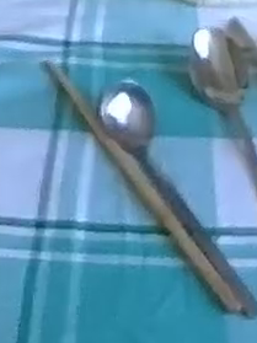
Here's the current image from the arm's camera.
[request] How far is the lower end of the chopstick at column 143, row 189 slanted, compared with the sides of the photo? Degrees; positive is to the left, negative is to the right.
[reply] -37
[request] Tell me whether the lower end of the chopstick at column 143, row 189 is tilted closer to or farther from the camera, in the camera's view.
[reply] Closer
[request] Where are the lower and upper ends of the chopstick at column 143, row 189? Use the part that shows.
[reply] column 240, row 315 and column 47, row 60
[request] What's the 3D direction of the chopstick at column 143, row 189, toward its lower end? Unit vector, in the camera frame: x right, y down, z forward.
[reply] (0.47, 0.63, -0.62)
